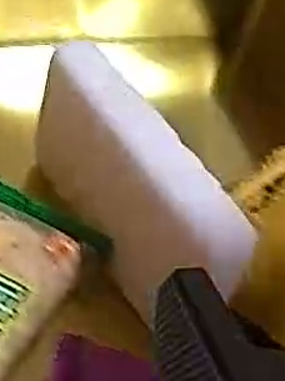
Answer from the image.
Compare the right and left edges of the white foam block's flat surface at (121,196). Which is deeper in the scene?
left

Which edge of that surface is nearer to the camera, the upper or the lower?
upper

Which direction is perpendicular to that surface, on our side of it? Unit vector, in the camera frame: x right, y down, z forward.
x=-0.69, y=0.28, z=-0.67

